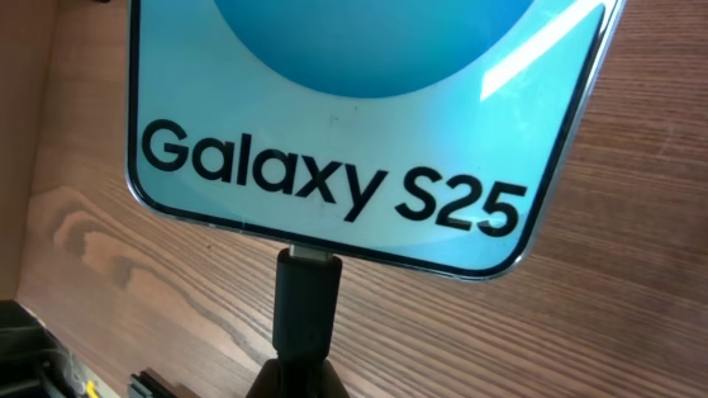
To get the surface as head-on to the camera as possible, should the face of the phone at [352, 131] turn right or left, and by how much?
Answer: Turn it right by 2 deg
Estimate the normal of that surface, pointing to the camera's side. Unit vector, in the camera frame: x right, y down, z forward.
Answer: (-0.03, 0.22, -0.97)
